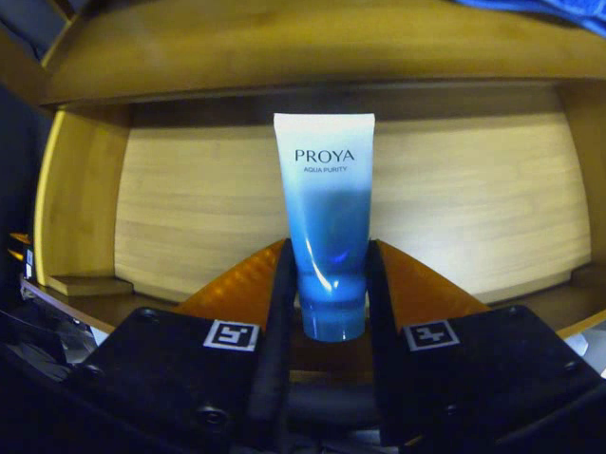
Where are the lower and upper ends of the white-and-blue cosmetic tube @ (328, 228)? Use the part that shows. (333, 342) and (324, 112)
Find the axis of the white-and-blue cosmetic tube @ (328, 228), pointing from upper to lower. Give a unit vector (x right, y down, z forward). x=0.04, y=0.92, z=0.40
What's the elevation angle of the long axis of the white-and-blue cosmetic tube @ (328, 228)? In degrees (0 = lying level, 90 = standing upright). 23°
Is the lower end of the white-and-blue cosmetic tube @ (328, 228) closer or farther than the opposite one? farther
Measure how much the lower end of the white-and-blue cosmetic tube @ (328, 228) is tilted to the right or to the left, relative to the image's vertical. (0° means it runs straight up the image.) to the right by 2°
